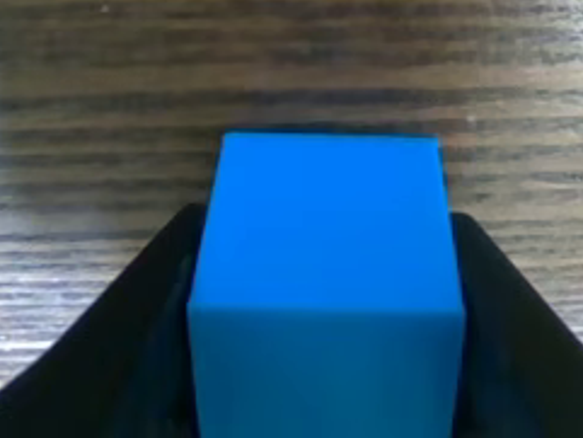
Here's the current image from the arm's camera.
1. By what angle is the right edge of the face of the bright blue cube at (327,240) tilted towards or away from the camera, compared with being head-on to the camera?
Away from the camera by 2°
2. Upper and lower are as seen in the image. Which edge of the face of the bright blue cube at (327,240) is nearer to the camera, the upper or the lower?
The lower edge
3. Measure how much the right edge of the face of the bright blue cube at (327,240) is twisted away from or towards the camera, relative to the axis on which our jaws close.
Away from the camera by 4°
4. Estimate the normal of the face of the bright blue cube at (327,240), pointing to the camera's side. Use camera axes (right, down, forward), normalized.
(0.00, -0.67, -0.74)
